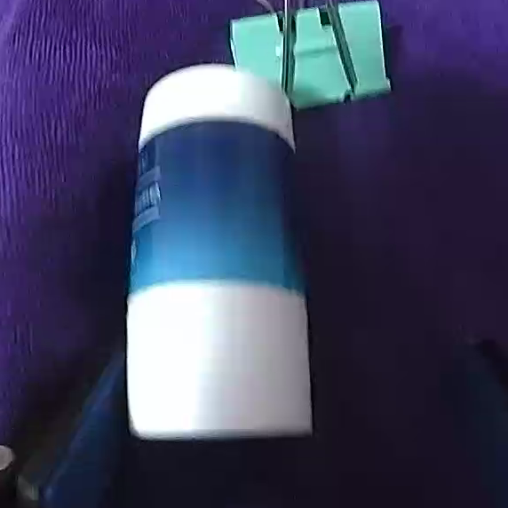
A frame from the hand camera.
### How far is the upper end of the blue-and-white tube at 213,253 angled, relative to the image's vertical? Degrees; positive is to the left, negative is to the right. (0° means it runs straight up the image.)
0

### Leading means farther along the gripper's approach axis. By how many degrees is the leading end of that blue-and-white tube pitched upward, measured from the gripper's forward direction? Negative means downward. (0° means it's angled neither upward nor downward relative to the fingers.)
51

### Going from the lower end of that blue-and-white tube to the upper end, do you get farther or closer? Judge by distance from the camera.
farther

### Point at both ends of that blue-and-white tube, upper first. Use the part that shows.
217,64 and 217,442

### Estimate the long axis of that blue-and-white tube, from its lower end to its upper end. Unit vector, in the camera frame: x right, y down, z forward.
[-0.02, -0.95, 0.32]

